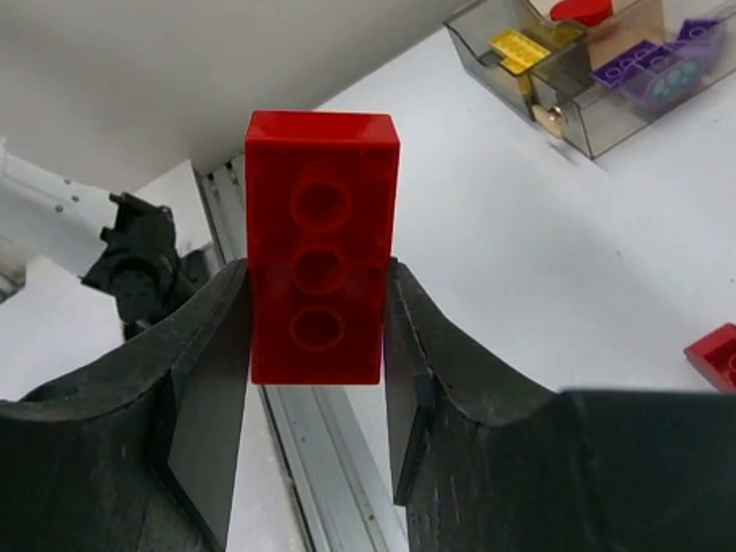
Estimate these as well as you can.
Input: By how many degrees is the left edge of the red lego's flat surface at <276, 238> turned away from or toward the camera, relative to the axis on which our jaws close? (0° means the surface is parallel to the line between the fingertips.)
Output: 3° toward the camera
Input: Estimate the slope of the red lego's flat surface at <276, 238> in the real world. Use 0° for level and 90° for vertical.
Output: 73°
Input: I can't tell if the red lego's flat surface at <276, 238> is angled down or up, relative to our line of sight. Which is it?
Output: down
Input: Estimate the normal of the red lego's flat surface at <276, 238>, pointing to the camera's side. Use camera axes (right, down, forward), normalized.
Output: [0.08, 0.50, -0.86]
